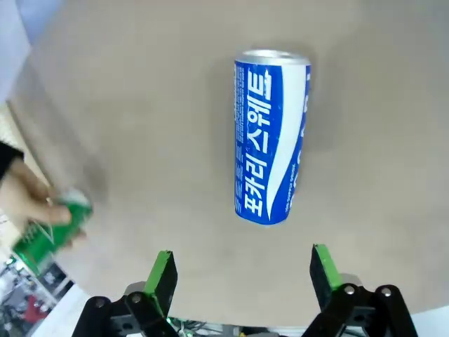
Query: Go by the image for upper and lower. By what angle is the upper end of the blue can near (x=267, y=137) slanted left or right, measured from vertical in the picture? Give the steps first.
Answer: Ends: upper (x=271, y=50); lower (x=260, y=224)
Result: Right by 4°.
